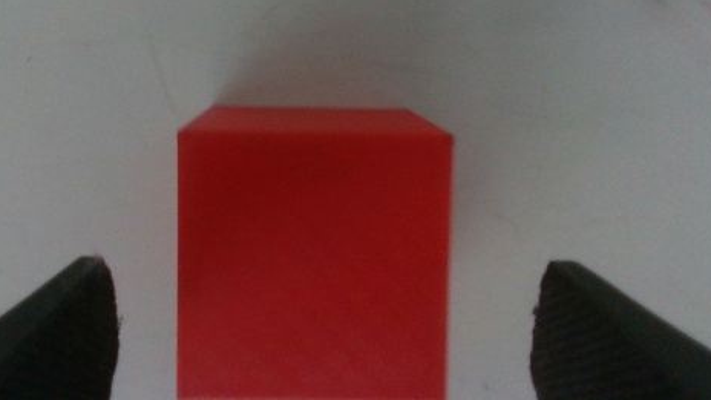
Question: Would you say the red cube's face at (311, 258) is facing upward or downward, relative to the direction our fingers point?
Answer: Upward.

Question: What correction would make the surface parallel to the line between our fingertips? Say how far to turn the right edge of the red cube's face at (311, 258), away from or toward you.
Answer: Turn it 1° away from me.

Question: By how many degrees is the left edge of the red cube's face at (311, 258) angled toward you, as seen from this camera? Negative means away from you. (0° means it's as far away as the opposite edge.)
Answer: 1

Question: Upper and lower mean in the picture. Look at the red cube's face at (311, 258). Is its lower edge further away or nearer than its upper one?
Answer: Further away.

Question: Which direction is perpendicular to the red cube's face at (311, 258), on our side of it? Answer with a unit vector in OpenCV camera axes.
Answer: [0.08, 0.18, -0.98]

